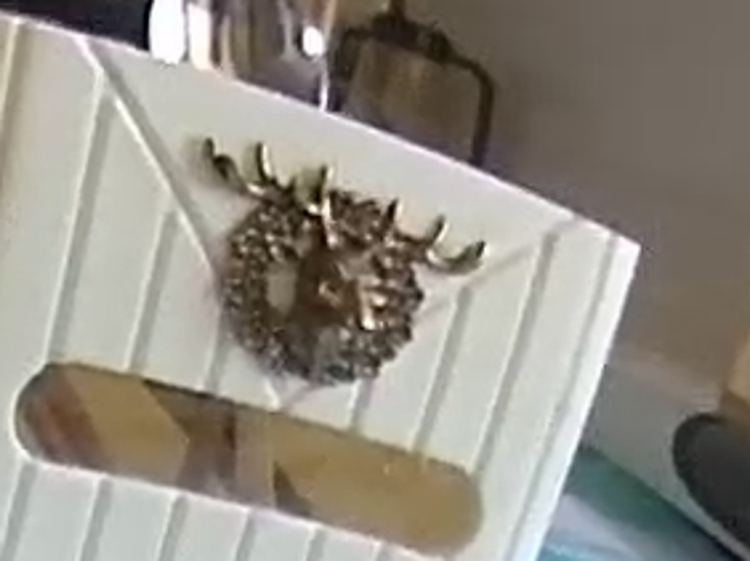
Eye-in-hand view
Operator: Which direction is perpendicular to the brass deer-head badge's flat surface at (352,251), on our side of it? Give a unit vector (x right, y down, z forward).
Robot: (0.49, 0.25, -0.84)
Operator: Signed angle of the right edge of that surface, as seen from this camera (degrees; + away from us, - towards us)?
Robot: 30
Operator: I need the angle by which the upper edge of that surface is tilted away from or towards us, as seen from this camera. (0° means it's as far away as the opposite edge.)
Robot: Towards by 15 degrees.
